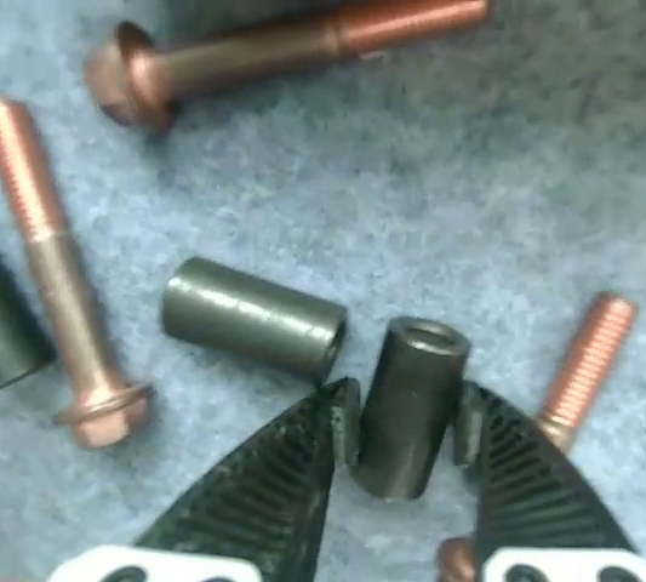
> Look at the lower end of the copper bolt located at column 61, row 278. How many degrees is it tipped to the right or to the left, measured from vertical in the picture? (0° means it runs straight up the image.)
Right by 18°.
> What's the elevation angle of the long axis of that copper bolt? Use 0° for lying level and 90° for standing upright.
7°.
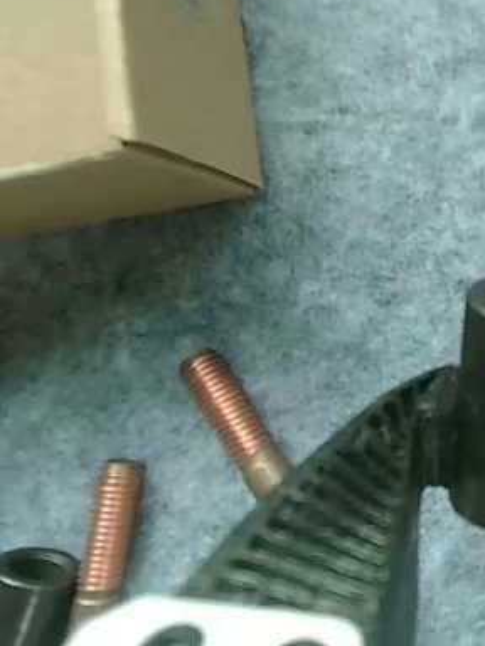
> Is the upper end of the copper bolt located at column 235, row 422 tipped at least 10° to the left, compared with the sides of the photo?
Yes.
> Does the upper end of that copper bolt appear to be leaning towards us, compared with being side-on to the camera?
No.
